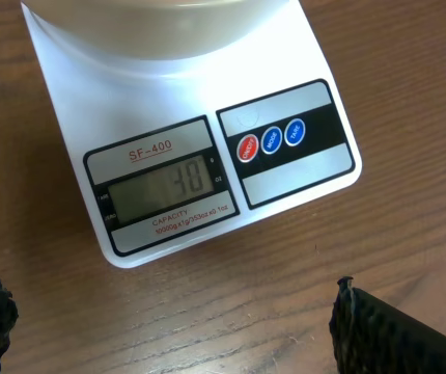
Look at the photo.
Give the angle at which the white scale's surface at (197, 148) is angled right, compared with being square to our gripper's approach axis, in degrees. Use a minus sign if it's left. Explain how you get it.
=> Normal (right, down, forward): (0.27, -0.04, -0.96)
Fingers: (-0.12, -0.44, 0.89)
Result: 9
